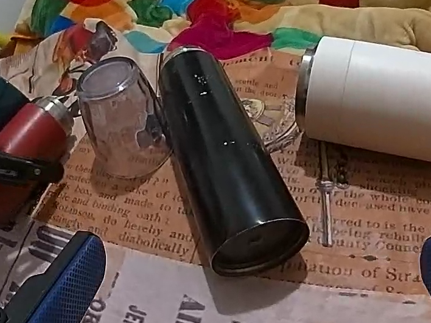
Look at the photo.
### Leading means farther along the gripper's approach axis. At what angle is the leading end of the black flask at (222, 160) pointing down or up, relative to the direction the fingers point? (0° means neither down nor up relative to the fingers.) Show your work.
Ends: upper (180, 48); lower (267, 270)
Axis, lower to upper (right, down, forward): [-0.27, -0.71, 0.65]
Fingers: [0.11, -0.33, 0.94]
Result: up by 30 degrees

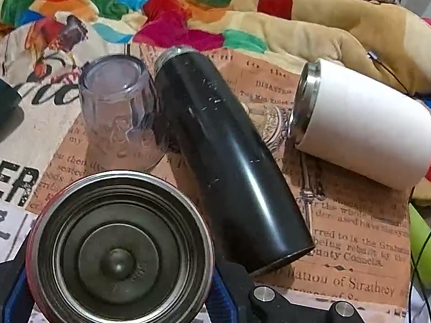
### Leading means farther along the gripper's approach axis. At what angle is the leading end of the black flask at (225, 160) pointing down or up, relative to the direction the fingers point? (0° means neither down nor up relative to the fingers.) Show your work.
Ends: upper (165, 53); lower (274, 271)
Axis, lower to upper (right, down, forward): [-0.38, -0.78, 0.50]
Fingers: [-0.33, -0.25, 0.91]
Result: up by 38 degrees

